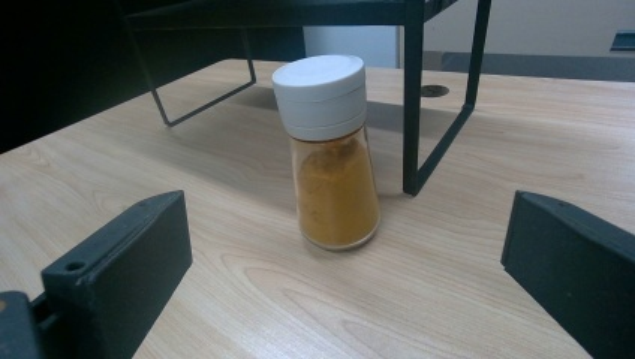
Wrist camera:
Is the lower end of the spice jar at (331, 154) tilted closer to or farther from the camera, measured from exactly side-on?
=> farther from the camera
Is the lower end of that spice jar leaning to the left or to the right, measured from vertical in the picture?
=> to the right
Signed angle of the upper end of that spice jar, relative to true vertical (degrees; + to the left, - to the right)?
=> 1
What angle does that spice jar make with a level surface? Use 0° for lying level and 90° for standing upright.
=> 89 deg
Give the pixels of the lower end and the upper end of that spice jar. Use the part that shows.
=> (344, 249) and (316, 56)
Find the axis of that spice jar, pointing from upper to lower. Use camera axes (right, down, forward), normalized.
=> [0.14, 0.80, 0.58]
